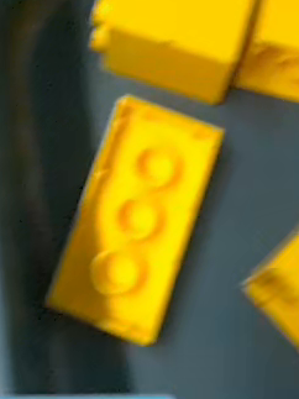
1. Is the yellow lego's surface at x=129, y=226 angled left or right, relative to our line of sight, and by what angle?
6° right.
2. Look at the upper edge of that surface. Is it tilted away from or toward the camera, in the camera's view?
Away.
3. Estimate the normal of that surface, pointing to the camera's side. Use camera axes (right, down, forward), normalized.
x=0.12, y=-0.22, z=-0.97
